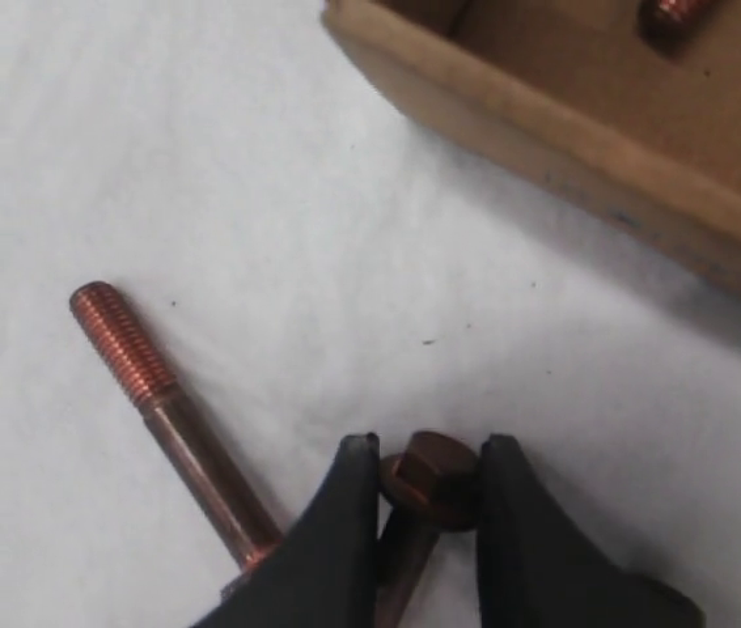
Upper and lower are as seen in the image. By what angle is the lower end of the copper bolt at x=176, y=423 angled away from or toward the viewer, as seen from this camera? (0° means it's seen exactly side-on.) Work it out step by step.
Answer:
Ends: lower x=266, y=558; upper x=84, y=286
Axis, upper to lower (right, down, forward): x=0.58, y=0.80, z=-0.13
Result: Toward the viewer by 10°.
